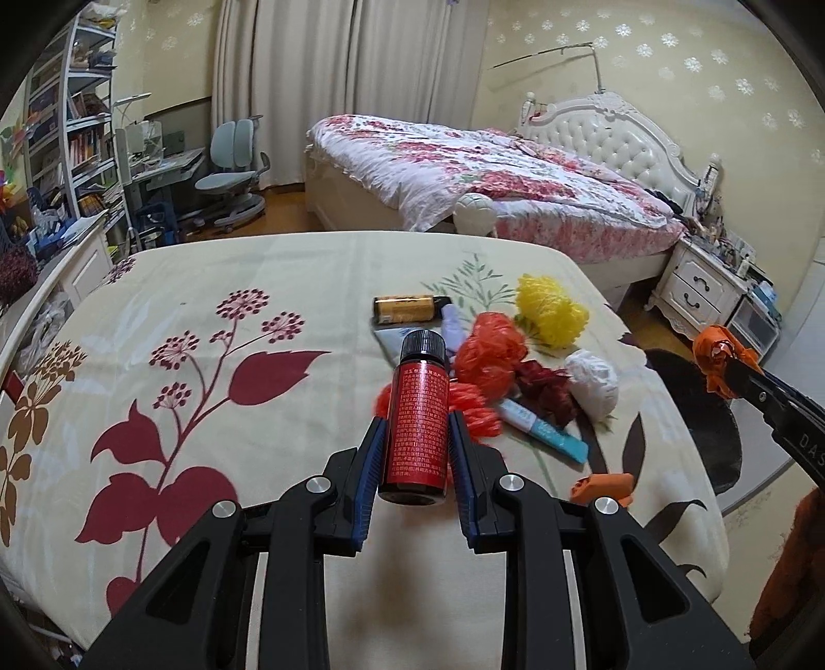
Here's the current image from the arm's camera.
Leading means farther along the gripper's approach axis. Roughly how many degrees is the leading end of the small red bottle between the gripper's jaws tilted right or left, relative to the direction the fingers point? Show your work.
Ends: upper x=425, y=330; lower x=412, y=505
Axis, lower to upper (right, down, forward): (0.08, -0.73, 0.68)
Fingers: (-0.01, -0.23, 0.97)
Result: 5° right

